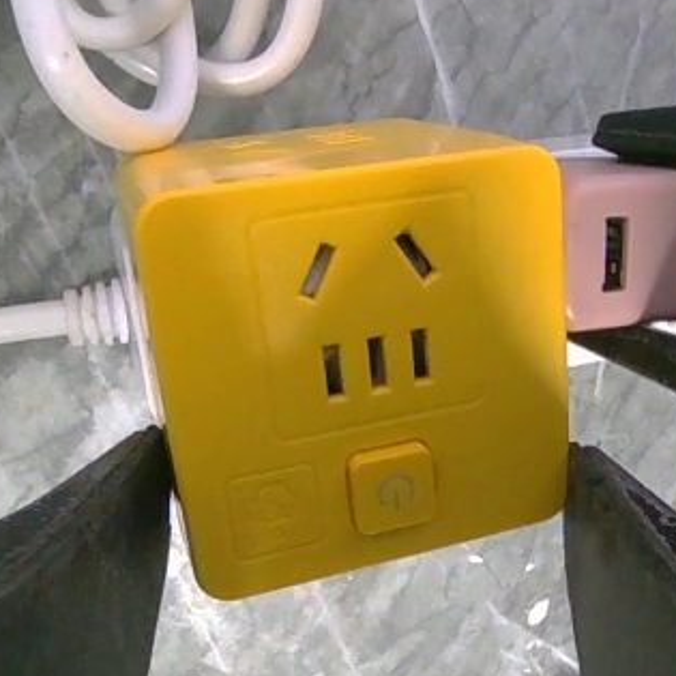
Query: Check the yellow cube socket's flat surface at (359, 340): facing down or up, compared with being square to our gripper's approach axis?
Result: Up
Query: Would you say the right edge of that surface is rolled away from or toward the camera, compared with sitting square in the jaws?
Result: Away from the camera
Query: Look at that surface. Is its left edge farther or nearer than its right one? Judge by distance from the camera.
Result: Nearer
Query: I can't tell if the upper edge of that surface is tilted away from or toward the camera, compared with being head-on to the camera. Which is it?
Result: Toward the camera
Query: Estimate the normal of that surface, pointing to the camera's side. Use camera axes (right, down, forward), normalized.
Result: [0.24, 0.25, -0.94]
